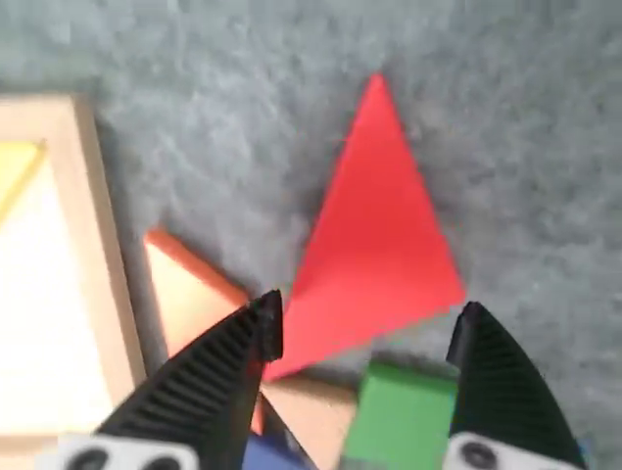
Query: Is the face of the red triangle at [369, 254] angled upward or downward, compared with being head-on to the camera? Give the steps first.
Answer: Normal (right, down, forward): (-0.03, 0.37, -0.93)
Result: Downward.
